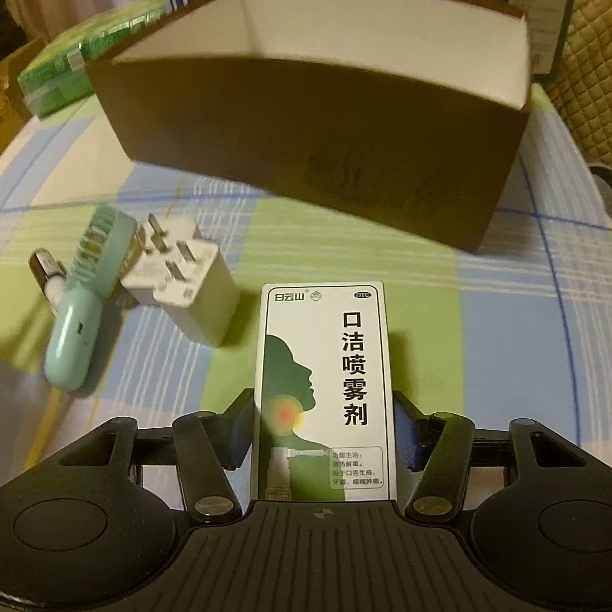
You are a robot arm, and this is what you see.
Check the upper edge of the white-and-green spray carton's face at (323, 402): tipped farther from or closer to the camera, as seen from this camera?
farther
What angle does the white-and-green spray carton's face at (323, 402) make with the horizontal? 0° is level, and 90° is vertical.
2°
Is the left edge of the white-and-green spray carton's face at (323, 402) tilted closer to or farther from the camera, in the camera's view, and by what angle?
farther by 3°
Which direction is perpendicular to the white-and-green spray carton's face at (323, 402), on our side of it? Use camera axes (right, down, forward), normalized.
x=-0.08, y=-0.48, z=-0.87
